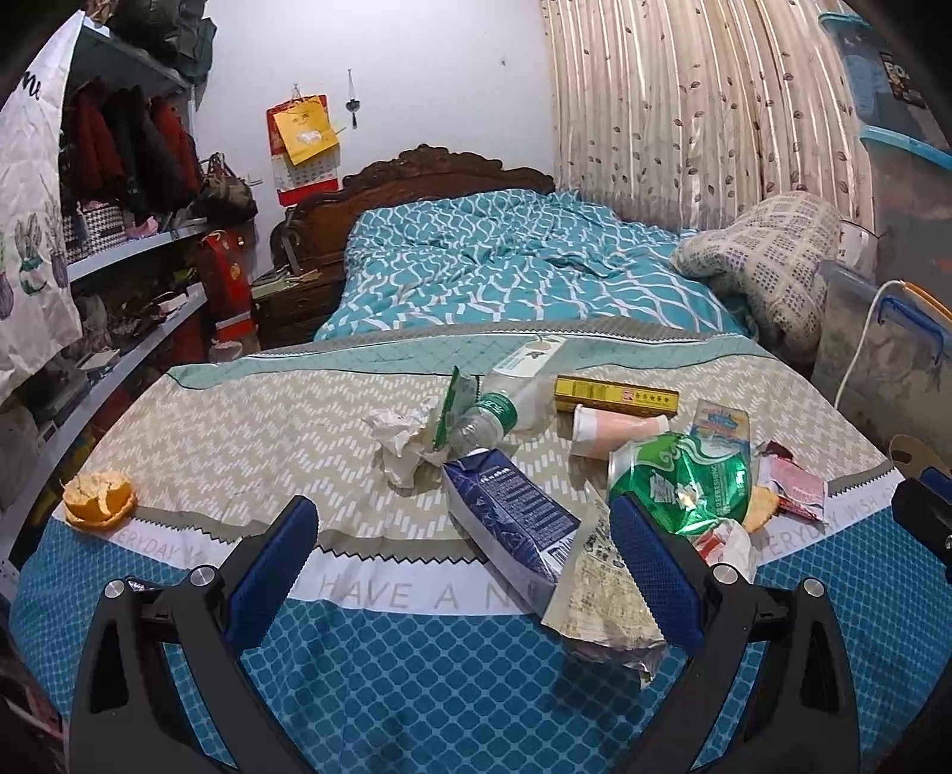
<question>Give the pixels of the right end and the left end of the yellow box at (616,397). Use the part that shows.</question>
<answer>(677,406) and (554,389)</answer>
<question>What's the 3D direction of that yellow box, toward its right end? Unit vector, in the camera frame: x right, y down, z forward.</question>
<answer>(0.94, 0.12, -0.32)</answer>
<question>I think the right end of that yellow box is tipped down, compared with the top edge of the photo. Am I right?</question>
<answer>Yes</answer>
